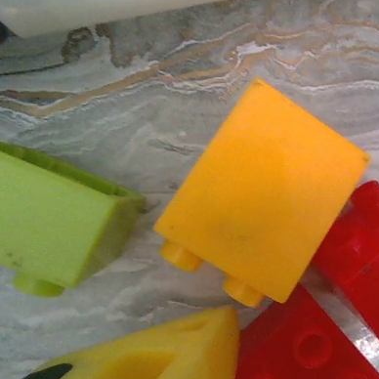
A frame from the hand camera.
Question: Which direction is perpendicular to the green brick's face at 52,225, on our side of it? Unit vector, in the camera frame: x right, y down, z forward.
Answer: (-0.09, 0.01, -1.00)

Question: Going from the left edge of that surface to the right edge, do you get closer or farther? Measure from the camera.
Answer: Closer

